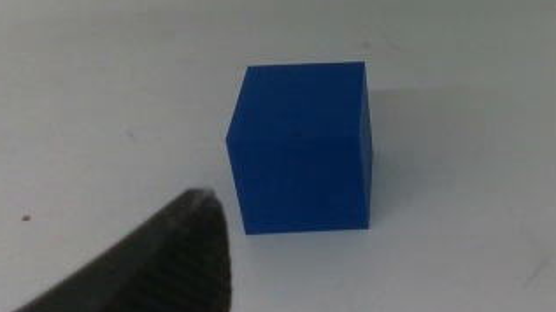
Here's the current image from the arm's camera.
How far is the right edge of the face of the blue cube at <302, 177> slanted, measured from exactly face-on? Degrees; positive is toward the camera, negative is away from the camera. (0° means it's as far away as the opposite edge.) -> 6
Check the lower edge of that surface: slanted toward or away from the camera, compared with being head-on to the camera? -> Away.
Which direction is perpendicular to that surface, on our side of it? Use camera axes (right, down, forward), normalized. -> (-0.11, 0.67, -0.73)
